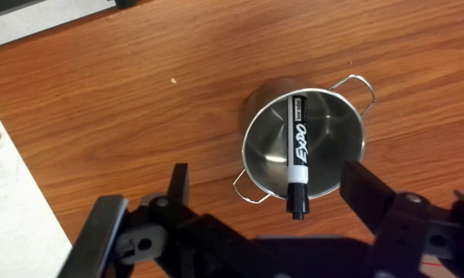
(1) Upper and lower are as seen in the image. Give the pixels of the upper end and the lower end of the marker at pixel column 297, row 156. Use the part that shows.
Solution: column 296, row 95 and column 297, row 219
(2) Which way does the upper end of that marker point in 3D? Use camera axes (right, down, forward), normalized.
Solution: (0.08, -0.91, 0.40)
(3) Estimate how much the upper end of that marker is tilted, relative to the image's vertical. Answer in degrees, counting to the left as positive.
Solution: 0
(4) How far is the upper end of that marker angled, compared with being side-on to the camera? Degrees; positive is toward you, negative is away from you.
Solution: -22
